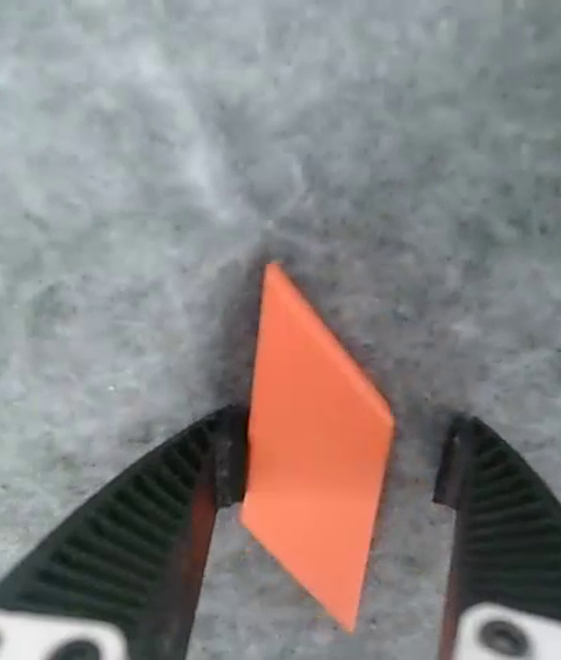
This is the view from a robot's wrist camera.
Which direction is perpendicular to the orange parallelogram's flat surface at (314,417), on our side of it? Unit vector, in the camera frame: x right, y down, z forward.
(-0.17, 0.31, -0.93)
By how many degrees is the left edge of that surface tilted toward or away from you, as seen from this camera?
8° away
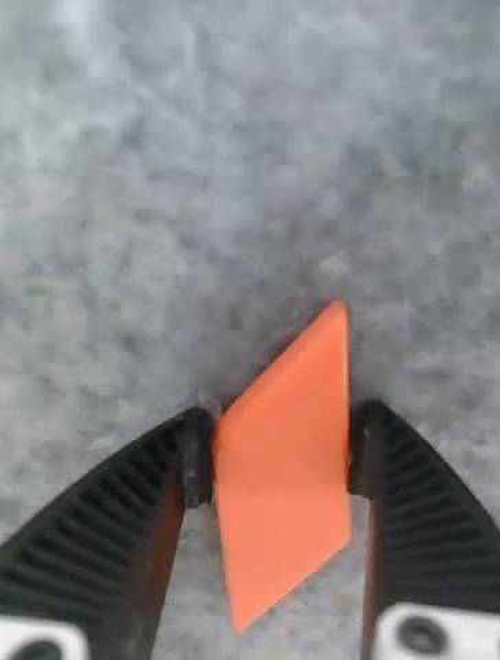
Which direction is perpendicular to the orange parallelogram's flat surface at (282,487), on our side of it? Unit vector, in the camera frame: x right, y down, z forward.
(0.08, 0.42, -0.91)
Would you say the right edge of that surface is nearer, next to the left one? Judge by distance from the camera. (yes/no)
no
